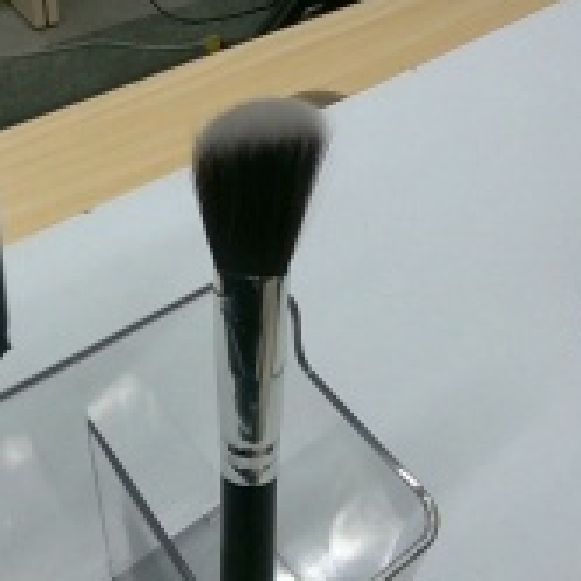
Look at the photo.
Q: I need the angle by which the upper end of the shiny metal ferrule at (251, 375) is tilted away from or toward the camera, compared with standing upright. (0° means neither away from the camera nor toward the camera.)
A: away by 29°
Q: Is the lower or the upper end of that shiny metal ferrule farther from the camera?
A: lower
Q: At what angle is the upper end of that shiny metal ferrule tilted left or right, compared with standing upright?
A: left by 6°
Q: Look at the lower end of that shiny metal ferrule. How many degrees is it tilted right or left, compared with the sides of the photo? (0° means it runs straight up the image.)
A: right by 2°
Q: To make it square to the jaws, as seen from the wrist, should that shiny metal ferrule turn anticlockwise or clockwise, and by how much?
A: turn it clockwise by 2°
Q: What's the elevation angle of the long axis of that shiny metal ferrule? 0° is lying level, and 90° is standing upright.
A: 60°
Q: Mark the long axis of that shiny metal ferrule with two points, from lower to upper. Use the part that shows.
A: (255, 484) and (248, 274)
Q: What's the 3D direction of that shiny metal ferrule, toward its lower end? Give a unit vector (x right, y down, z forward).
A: x=0.02, y=0.94, z=0.35
